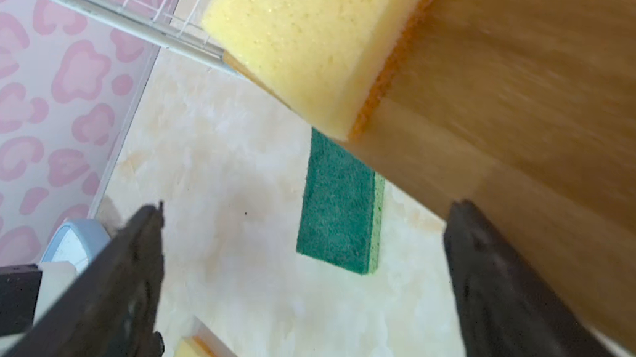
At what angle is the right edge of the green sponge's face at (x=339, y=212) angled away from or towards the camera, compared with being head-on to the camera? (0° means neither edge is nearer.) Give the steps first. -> Normal (right, down, forward): x=-0.54, y=-0.07, z=-0.84
Result: Towards by 30°.
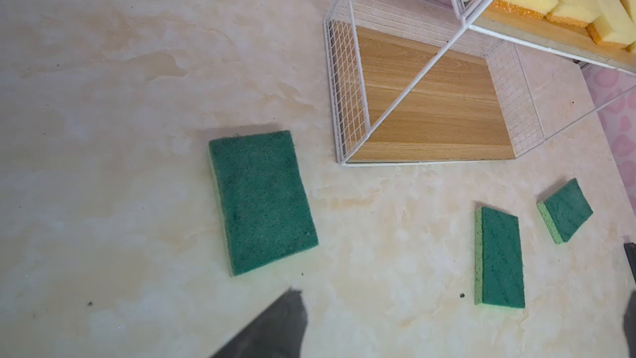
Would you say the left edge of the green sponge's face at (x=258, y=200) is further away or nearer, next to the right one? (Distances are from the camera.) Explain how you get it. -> Normal (right, down, forward): x=0.28, y=-0.30, z=-0.91
Result: Nearer.
